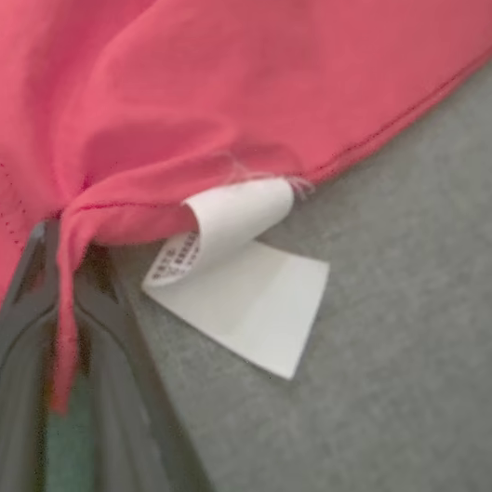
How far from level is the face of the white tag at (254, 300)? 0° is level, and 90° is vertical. 4°
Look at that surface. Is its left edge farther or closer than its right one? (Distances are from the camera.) closer
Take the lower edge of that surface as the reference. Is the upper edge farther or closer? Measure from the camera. farther
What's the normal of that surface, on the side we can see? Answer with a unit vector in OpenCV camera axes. (0.34, -0.40, -0.85)
